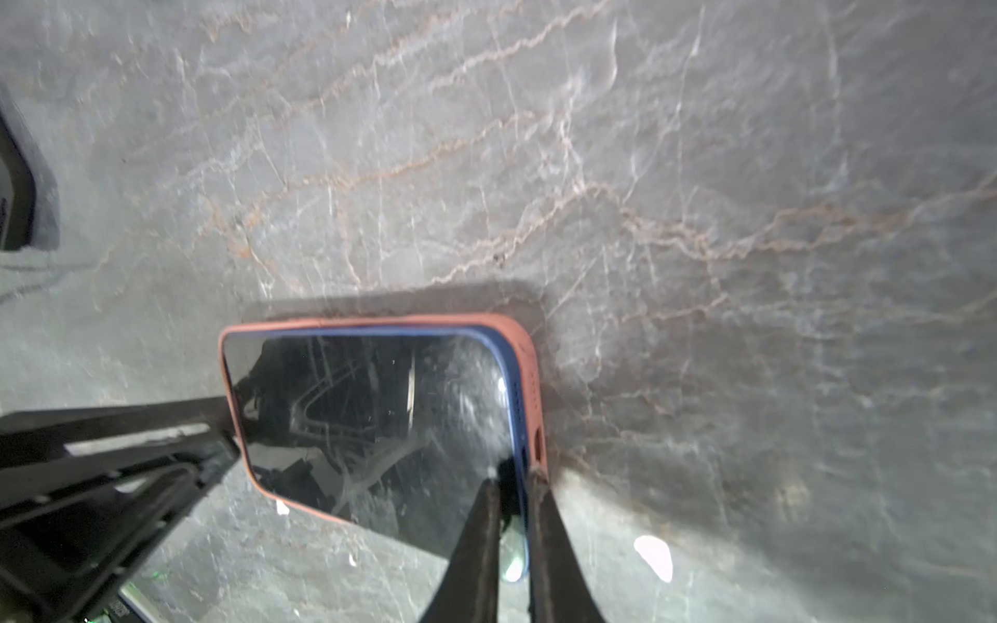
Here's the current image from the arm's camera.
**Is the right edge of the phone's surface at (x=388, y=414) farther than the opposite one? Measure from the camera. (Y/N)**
N

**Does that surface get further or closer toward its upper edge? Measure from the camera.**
closer

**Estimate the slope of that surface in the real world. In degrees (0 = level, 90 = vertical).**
1°

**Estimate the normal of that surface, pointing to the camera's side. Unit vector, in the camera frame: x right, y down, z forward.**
[-0.46, 0.18, -0.87]

